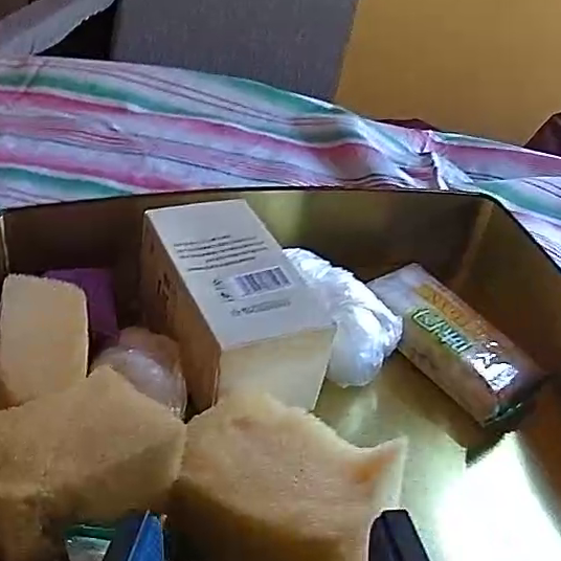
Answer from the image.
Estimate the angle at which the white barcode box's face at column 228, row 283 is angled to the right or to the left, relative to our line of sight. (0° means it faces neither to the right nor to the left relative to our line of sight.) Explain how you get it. Normal (right, down, forward): [0.14, -0.78, -0.61]
Result: 8 degrees to the right
